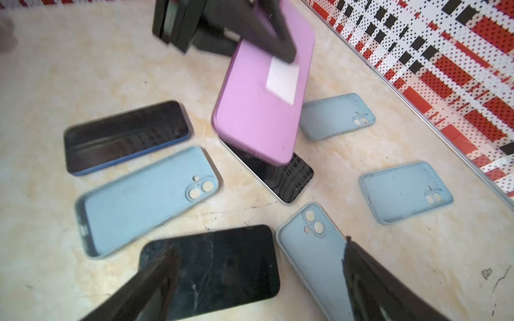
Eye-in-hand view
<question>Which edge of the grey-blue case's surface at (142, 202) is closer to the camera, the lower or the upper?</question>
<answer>Lower.</answer>
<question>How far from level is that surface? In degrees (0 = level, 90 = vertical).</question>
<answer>1 degree.</answer>
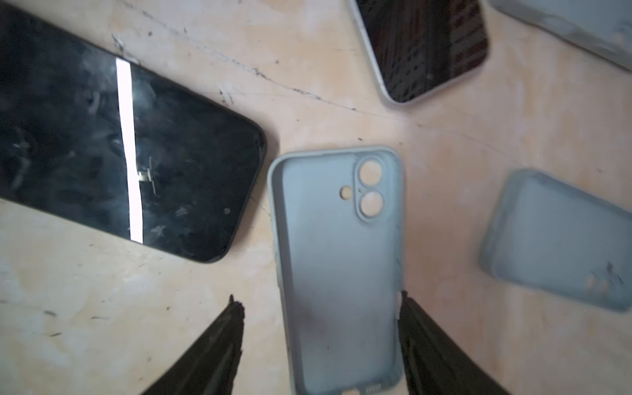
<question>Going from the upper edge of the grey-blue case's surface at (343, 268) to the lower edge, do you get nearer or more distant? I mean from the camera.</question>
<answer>More distant.</answer>
